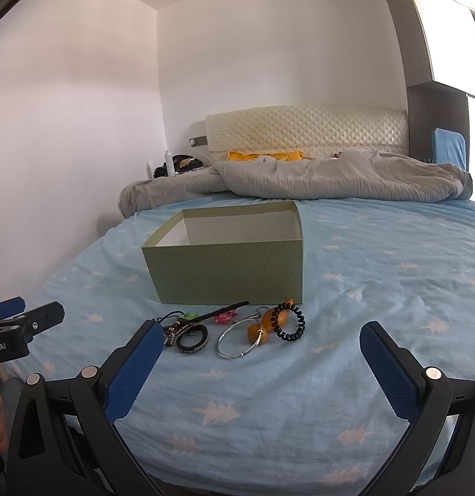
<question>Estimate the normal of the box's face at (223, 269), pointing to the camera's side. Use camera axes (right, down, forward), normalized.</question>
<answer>[-0.16, 0.44, -0.88]</answer>
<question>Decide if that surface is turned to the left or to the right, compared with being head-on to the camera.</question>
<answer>Left</answer>
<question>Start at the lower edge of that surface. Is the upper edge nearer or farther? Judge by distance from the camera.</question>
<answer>Nearer</answer>
